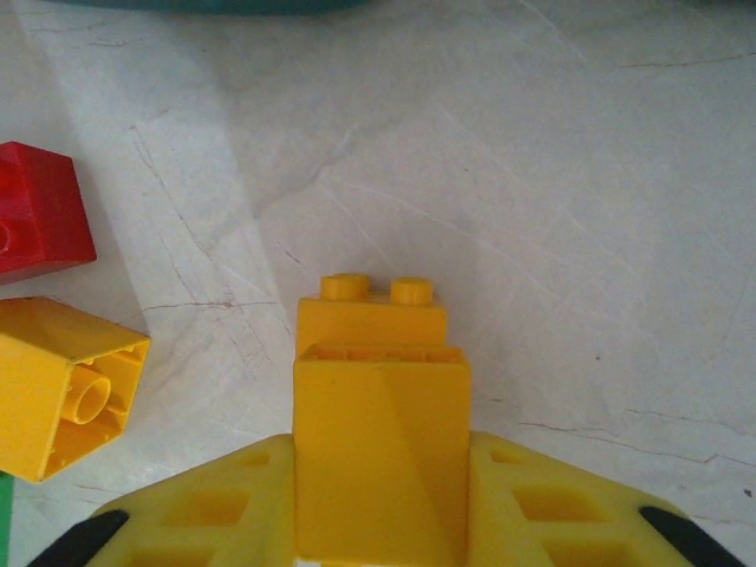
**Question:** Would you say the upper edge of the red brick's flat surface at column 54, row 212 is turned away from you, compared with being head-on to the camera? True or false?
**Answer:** True

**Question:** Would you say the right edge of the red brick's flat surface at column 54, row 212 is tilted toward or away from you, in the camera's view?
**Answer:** Away

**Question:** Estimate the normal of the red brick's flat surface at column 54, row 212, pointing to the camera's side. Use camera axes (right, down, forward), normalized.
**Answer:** (0.96, -0.23, -0.14)

